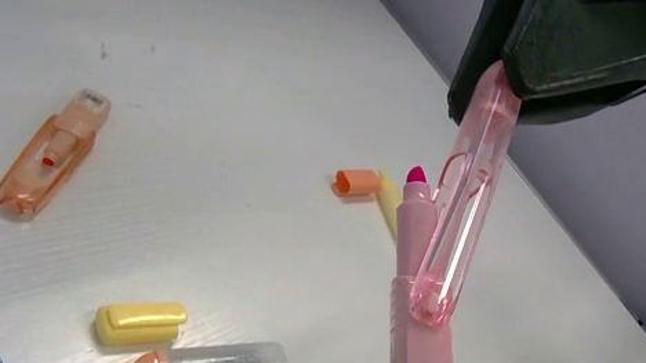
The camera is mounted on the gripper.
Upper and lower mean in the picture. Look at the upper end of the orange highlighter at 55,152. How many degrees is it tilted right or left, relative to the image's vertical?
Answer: 38° right
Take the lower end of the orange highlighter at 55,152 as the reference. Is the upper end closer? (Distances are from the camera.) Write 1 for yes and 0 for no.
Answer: 0
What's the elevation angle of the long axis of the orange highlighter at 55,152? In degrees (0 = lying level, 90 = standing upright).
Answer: 4°
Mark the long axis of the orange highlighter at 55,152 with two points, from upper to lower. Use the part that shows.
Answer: 100,93 and 8,212
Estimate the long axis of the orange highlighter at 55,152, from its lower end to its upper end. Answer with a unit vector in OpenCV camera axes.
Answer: x=0.20, y=-0.63, z=0.75
